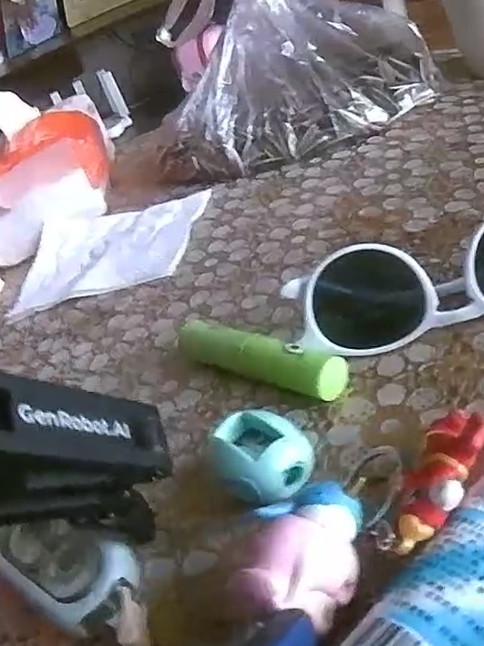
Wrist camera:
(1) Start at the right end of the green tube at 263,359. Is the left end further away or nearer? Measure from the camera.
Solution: further away
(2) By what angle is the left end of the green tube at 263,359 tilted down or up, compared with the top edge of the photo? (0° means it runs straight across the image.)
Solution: 18° up
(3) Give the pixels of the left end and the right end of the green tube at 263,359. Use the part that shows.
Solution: 179,332 and 346,386
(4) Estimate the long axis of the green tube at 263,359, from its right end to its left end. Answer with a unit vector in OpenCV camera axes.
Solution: (-0.68, -0.20, 0.71)
